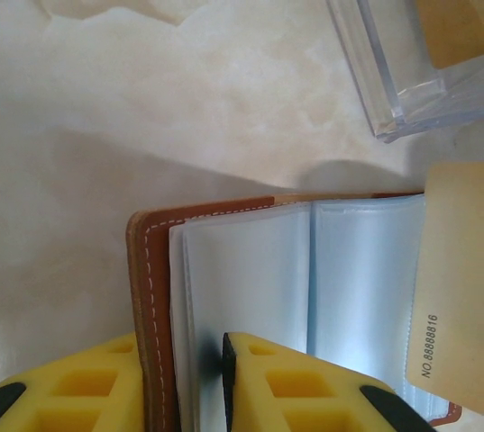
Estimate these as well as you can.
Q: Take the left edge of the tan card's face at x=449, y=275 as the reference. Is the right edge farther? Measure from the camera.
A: no
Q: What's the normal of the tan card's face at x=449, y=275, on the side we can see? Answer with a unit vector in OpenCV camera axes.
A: (-0.69, -0.01, -0.73)
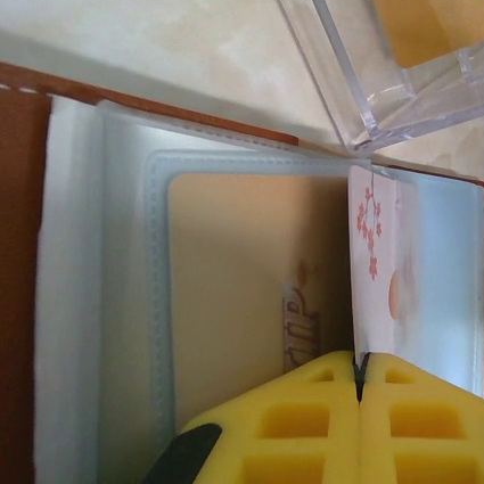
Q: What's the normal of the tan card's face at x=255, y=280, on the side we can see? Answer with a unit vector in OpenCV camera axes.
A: (0.51, -0.04, -0.86)
